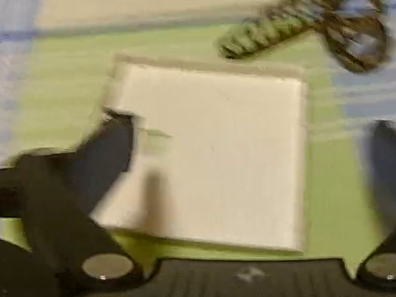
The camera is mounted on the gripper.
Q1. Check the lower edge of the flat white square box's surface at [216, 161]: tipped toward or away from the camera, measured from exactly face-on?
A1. Toward the camera

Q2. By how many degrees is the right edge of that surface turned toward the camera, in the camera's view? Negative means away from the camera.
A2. 3

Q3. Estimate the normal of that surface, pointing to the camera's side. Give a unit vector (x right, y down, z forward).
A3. (-0.08, -0.48, -0.87)

